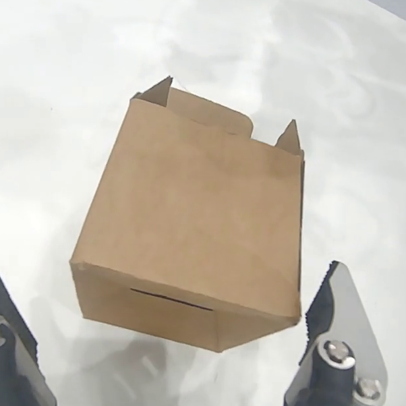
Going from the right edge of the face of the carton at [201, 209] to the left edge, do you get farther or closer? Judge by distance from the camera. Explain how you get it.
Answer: Normal (right, down, forward): [0.27, -0.54, -0.80]
Result: Closer.
